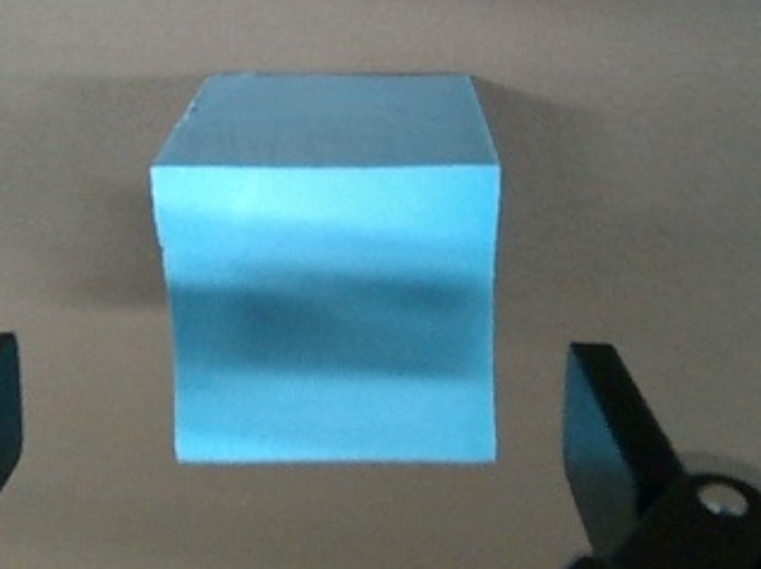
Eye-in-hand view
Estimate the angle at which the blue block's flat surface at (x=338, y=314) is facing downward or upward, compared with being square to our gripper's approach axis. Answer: Downward by 8°.
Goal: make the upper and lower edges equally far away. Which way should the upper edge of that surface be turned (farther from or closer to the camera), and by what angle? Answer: Turn it farther from the camera by 29°.
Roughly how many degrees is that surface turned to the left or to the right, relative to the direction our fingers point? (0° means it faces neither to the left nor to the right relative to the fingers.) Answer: To the left by 1°.
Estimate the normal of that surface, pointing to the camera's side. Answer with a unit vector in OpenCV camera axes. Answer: x=0.02, y=0.46, z=-0.89
